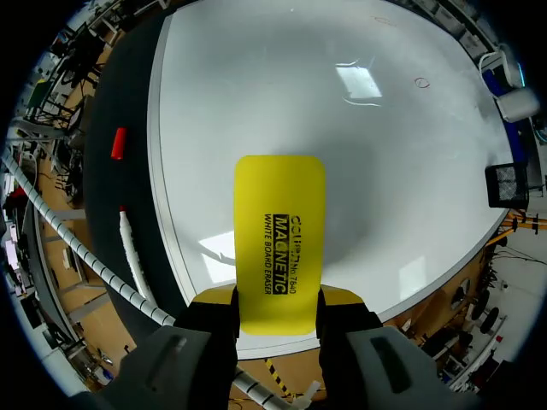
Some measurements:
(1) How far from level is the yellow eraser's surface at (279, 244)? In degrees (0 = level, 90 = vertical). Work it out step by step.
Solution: Normal (right, down, forward): (-0.01, -0.01, -1.00)
Up: (-0.02, 0.00, -1.00)
Result: 1°
